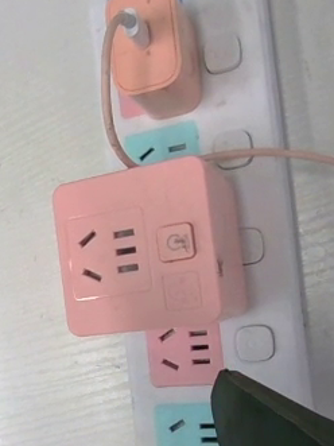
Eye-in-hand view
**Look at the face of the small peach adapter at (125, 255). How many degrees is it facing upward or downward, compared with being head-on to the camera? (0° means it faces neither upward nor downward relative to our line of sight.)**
2 deg upward

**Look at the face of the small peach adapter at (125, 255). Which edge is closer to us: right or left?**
The right edge

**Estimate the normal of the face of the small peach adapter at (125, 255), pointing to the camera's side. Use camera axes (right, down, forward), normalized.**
(-0.24, -0.08, -0.97)

